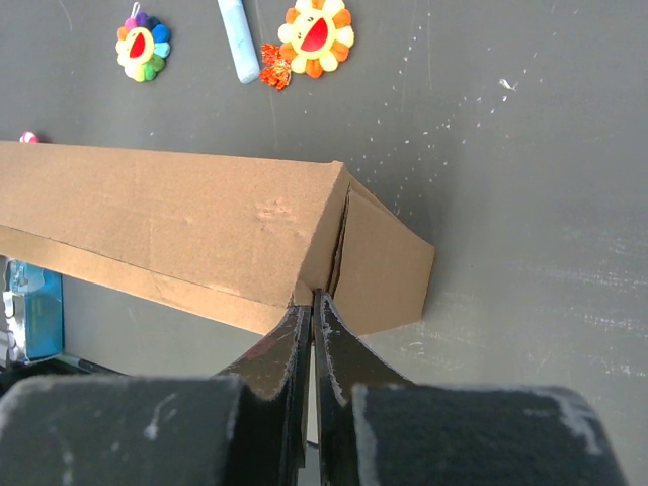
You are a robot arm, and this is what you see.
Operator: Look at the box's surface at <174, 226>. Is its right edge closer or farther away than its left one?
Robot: Closer.
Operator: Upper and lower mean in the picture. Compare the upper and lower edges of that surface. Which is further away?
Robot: The upper edge.
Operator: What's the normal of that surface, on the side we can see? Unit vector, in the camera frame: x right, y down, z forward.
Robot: (-0.30, -0.50, -0.81)
